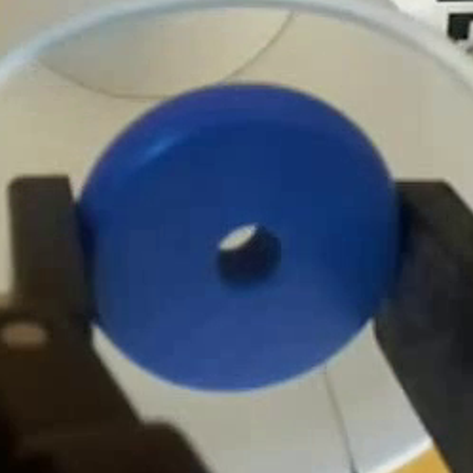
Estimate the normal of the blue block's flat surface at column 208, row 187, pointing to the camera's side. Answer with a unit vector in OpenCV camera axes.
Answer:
(0.24, 0.40, -0.88)
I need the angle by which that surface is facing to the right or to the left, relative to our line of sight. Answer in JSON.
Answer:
{"direction": "right", "degrees": 14}
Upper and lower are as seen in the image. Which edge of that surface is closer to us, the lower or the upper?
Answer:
Upper.
